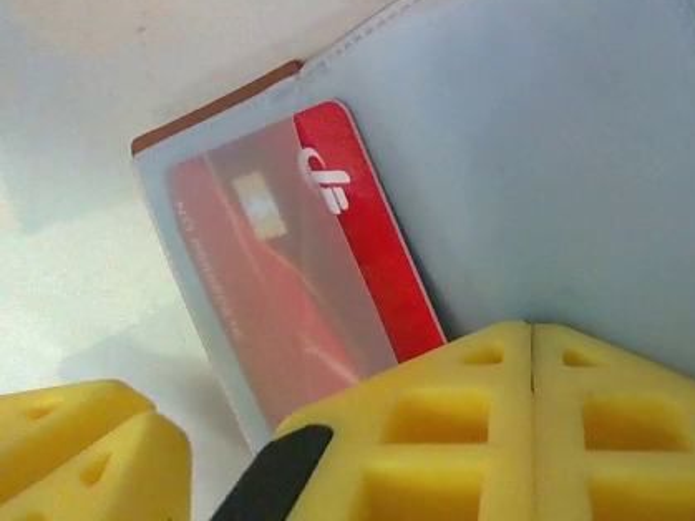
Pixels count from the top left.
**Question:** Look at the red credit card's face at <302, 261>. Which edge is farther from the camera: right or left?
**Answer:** The left edge.

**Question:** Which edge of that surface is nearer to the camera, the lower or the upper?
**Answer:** The upper edge.

